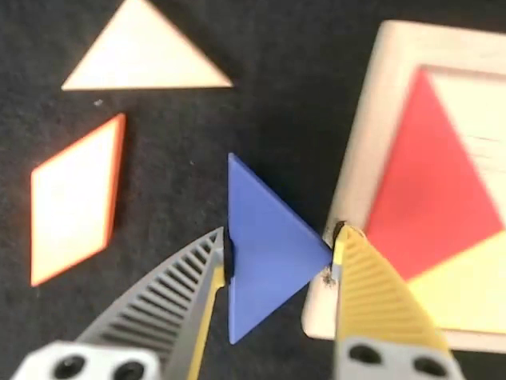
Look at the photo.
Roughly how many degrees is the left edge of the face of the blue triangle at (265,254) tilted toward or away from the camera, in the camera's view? 0 degrees
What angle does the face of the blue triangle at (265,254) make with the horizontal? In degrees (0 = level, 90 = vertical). 7 degrees
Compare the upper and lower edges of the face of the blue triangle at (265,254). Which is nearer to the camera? upper
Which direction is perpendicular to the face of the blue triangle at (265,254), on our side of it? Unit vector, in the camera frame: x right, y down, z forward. x=-0.04, y=0.37, z=-0.93
